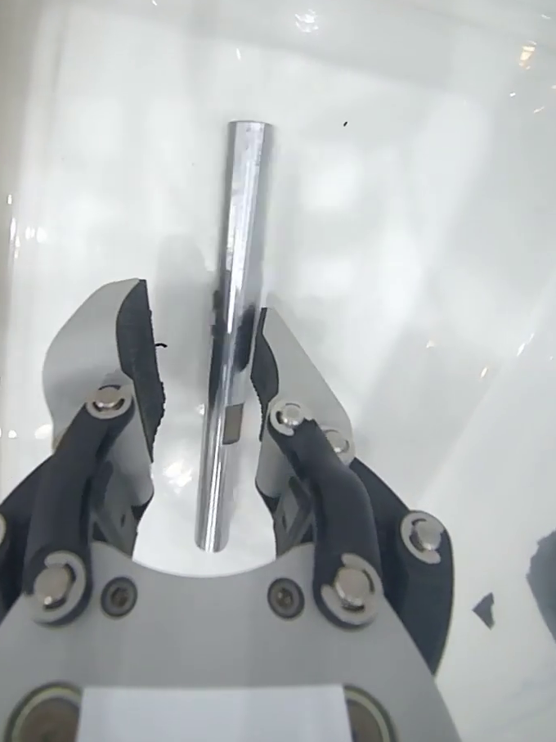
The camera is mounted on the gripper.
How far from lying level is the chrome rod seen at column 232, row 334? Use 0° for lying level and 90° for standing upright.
5°
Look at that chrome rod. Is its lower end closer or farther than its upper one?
farther
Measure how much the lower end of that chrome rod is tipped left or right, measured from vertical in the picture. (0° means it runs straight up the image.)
6° left
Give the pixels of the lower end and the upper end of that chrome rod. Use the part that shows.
column 209, row 552 and column 254, row 121
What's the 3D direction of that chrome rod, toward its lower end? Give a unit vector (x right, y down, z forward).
x=-0.14, y=0.93, z=0.34
